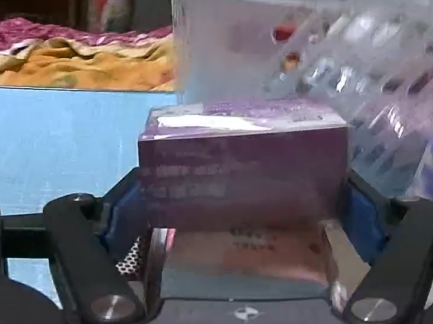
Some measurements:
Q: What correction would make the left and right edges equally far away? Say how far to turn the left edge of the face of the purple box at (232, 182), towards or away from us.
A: Turn it 8 degrees away from us
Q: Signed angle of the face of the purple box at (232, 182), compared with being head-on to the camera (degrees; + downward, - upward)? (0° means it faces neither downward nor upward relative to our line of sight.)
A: 26
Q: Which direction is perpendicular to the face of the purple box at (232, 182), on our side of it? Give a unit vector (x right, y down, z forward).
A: [0.09, 0.39, -0.92]
